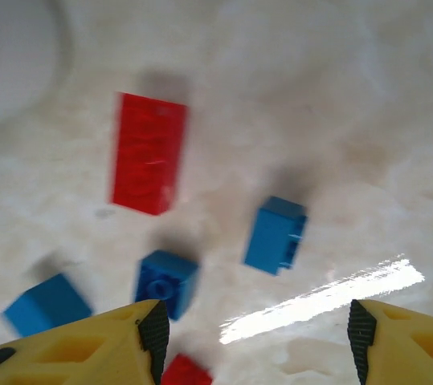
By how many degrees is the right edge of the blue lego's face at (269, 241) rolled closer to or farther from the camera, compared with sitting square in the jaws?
Closer to the camera by 15°
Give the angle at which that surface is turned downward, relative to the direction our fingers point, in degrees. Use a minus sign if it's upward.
-14
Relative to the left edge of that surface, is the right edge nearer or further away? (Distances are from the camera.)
Nearer
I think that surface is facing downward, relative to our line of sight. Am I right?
Yes
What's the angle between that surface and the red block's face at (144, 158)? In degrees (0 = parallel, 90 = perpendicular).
1°
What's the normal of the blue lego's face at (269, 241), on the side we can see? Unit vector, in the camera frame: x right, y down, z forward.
x=-0.37, y=0.20, z=-0.91
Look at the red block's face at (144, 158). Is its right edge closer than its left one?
Yes
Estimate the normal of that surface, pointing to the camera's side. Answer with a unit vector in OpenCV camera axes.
x=-0.39, y=0.20, z=-0.90
